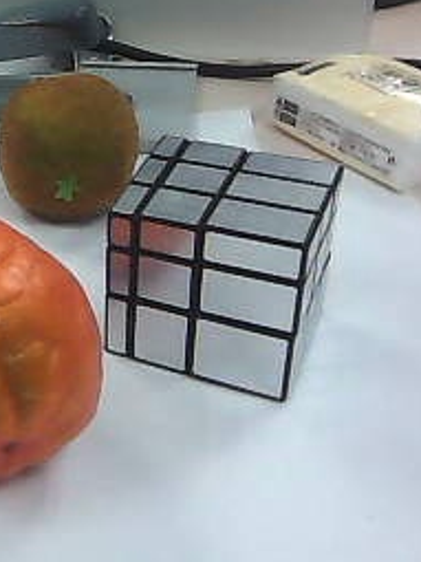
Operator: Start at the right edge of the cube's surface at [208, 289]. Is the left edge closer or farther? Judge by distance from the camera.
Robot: Farther.
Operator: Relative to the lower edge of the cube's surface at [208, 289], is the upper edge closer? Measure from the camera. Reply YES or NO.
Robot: YES
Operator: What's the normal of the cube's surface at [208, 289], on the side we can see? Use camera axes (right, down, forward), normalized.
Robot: (-0.26, 0.50, -0.82)
